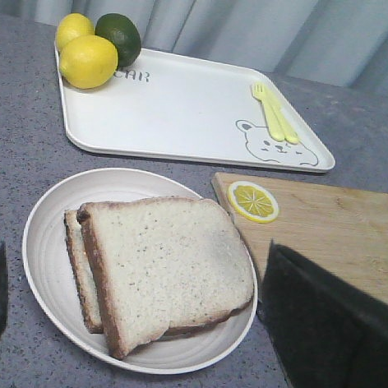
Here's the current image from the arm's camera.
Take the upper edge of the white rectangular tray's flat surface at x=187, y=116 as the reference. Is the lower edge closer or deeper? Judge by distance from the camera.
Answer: Closer.
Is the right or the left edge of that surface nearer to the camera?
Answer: Left.
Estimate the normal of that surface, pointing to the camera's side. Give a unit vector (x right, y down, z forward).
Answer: x=0.37, y=-0.69, z=-0.63
